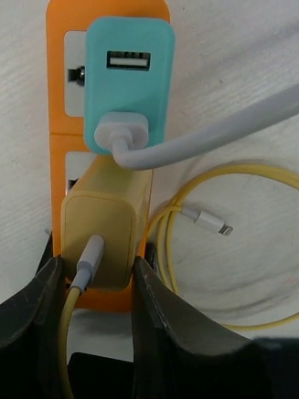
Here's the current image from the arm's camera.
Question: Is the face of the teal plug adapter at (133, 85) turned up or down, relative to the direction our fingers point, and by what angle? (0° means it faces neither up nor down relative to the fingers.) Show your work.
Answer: Normal (right, down, forward): [0.01, 0.36, -0.93]
Fingers: [-0.08, -0.72, 0.69]
Result: up by 25 degrees

